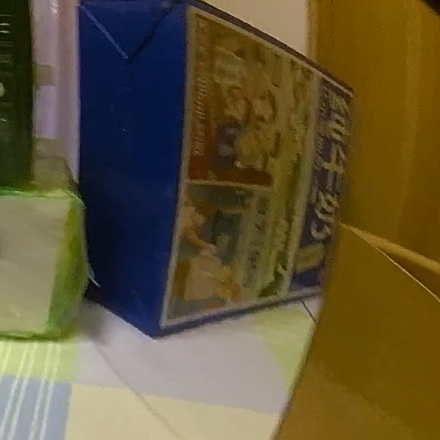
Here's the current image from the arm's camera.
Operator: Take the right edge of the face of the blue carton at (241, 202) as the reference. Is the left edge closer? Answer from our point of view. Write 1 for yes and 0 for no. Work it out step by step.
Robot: Normal (right, down, forward): [0.79, 0.28, -0.55]
Result: 1
